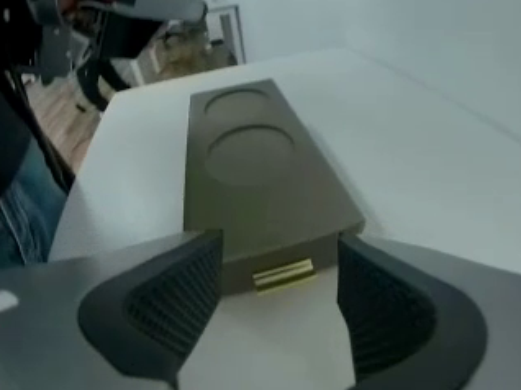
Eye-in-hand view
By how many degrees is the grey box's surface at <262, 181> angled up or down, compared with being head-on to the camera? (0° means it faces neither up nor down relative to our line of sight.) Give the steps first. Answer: Normal (right, down, forward): (-0.12, -0.63, -0.77)
Result: 42° up
